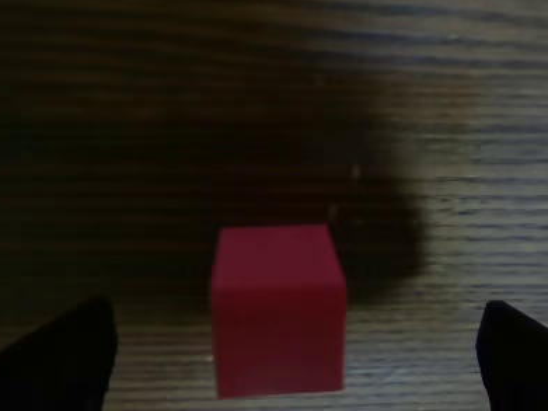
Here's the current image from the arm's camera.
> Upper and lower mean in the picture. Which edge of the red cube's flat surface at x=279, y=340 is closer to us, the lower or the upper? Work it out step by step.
Normal (right, down, forward): x=0.02, y=0.27, z=-0.96
Result: upper
